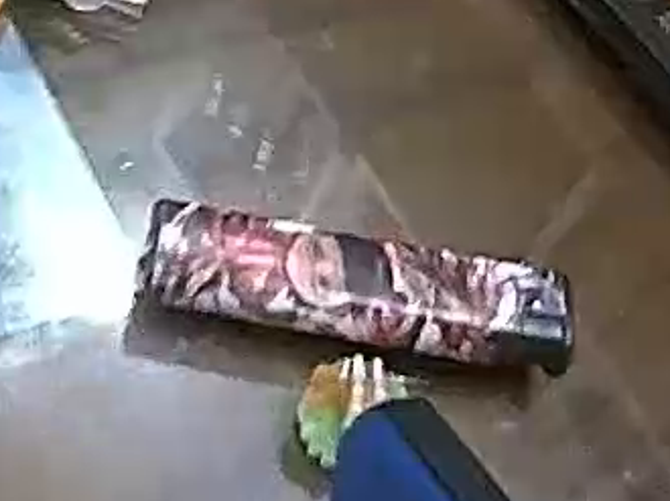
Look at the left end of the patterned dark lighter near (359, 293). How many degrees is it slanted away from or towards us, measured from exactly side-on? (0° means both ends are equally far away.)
towards by 15 degrees
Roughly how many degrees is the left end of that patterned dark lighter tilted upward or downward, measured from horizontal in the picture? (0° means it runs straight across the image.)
up by 11 degrees
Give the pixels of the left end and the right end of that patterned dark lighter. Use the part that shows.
(141, 251) and (576, 332)
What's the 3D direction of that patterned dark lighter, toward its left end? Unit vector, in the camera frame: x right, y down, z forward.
(-0.95, -0.19, -0.23)
